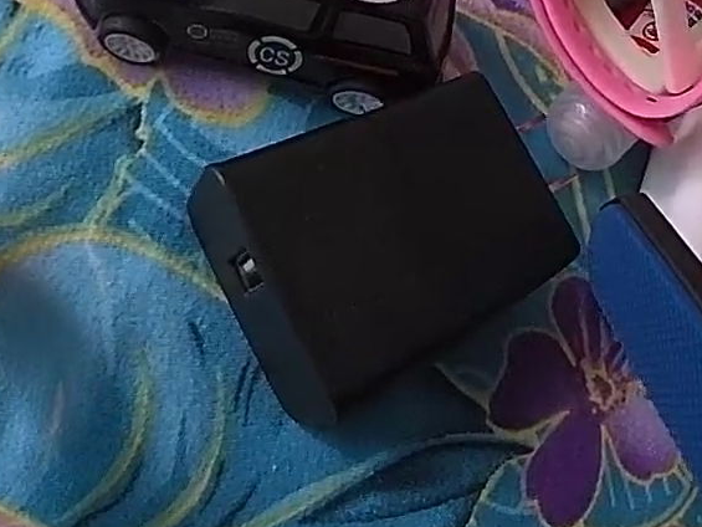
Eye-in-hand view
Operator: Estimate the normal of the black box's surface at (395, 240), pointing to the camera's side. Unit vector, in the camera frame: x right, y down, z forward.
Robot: (0.35, -0.18, -0.92)
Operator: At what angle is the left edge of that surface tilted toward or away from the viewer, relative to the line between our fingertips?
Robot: toward by 14 deg
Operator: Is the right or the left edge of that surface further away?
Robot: right
